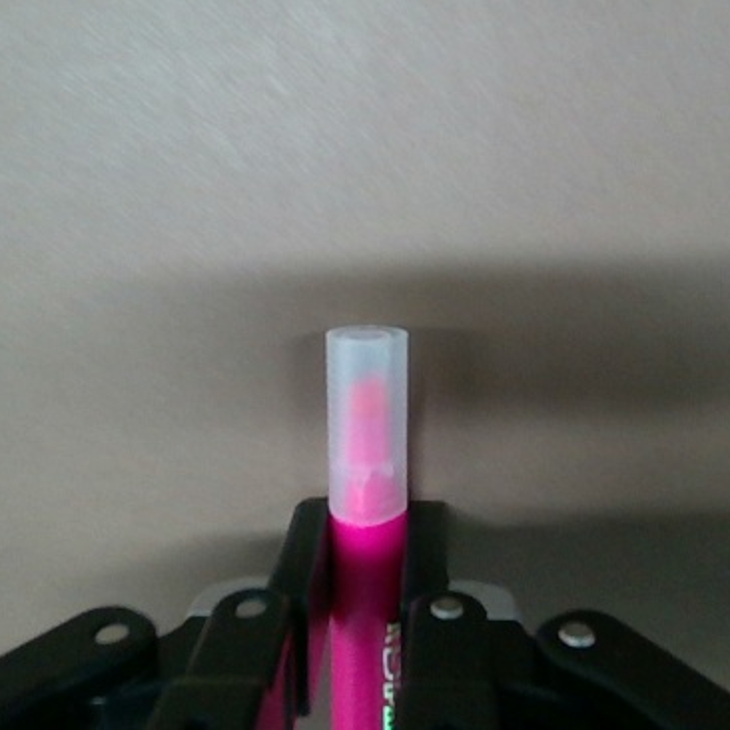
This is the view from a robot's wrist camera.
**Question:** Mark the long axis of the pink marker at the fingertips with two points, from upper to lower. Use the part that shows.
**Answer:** (x=369, y=327) and (x=364, y=729)

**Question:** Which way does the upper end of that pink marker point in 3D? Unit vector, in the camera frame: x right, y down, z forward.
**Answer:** (0.01, -0.97, -0.23)

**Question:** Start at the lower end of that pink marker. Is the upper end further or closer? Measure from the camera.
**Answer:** closer

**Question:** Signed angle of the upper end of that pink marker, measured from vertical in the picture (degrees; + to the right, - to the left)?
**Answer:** 1

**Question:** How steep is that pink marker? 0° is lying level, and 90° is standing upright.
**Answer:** 0°

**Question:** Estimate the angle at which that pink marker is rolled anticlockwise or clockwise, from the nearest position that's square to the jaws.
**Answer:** 2° clockwise

